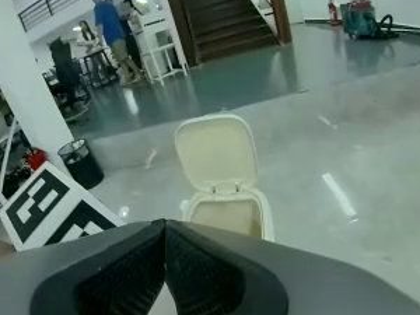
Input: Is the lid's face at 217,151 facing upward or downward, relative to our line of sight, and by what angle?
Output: 39 deg down.
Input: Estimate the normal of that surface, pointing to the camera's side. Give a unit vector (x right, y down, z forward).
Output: [-0.11, 0.65, -0.75]
